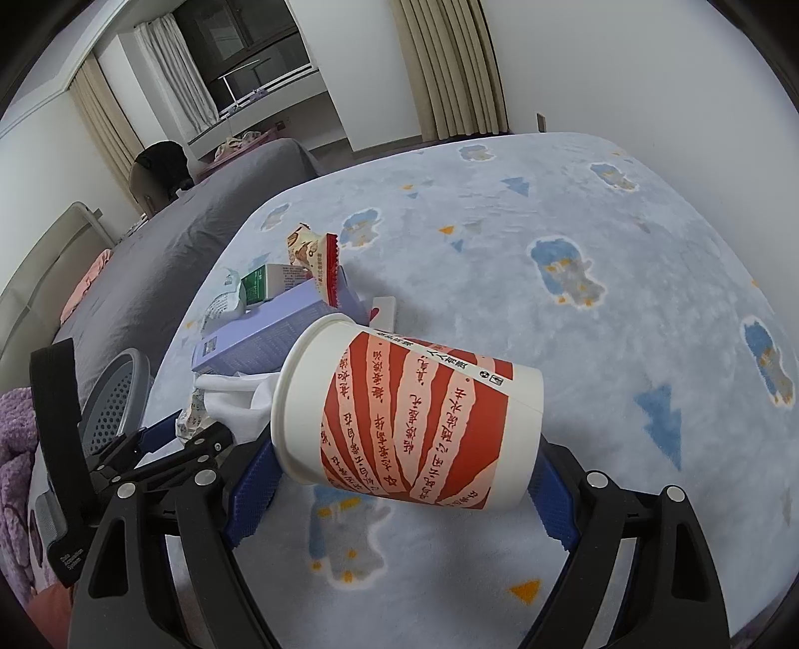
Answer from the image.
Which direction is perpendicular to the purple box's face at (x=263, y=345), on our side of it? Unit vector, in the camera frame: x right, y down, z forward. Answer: (0.30, 0.64, -0.71)
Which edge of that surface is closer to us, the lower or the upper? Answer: the upper edge
